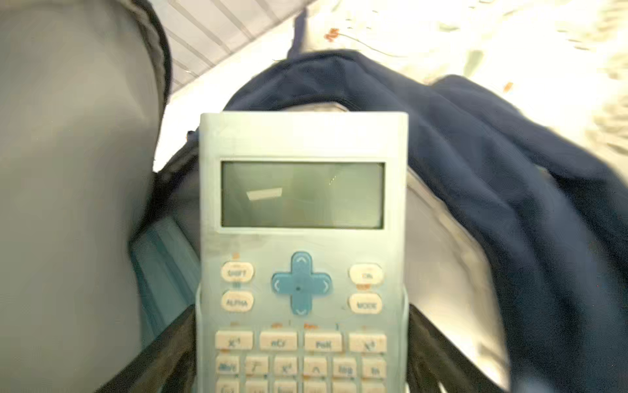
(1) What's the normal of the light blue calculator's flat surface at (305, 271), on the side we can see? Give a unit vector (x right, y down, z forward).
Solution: x=0.03, y=0.05, z=-1.00
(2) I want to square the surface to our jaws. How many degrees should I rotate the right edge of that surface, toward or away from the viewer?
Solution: turn it away from the viewer by 2 deg
